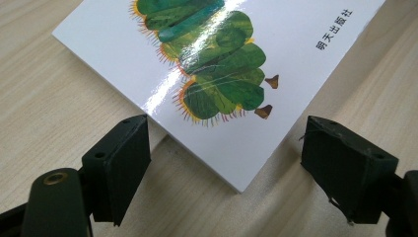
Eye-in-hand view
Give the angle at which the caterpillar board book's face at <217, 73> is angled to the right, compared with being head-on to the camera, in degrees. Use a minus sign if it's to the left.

-4

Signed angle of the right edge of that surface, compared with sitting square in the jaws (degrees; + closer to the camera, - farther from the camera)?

5

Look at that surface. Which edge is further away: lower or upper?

The upper edge.

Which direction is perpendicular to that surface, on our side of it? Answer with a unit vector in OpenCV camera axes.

[-0.09, -0.24, -0.97]

